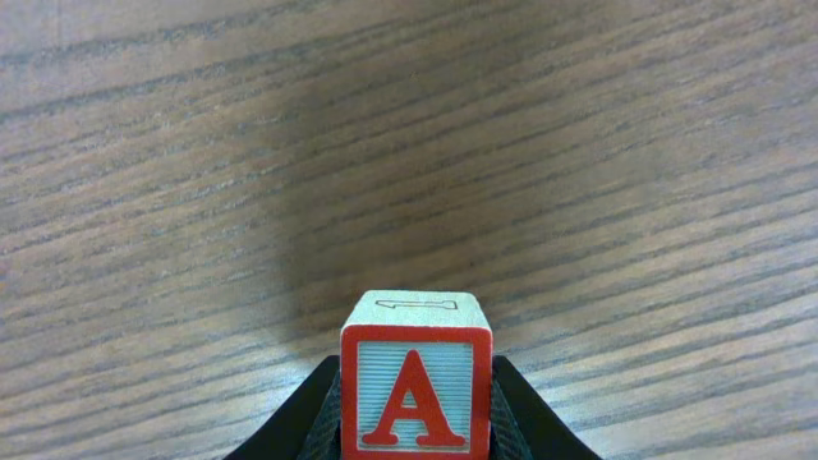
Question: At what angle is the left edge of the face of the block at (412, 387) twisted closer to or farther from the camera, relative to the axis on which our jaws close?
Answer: 1° farther.

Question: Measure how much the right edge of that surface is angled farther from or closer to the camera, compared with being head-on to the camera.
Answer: 1° closer.

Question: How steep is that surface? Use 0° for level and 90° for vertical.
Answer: 8°.

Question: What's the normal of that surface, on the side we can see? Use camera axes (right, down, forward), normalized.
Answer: [-0.02, -0.05, -1.00]

